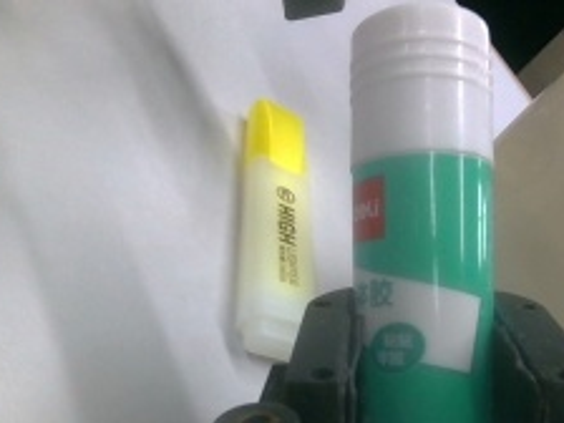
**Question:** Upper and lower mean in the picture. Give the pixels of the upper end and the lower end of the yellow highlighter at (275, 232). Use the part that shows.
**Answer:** (277, 100) and (273, 358)

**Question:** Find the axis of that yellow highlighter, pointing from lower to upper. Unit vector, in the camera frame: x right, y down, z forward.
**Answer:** x=0.01, y=-0.67, z=0.74

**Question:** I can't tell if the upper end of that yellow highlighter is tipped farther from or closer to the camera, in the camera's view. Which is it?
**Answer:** farther from the camera

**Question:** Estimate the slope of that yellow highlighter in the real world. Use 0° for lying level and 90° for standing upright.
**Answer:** 0 degrees

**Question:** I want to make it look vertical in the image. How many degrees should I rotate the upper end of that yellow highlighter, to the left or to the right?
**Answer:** turn it 1 degree to the left

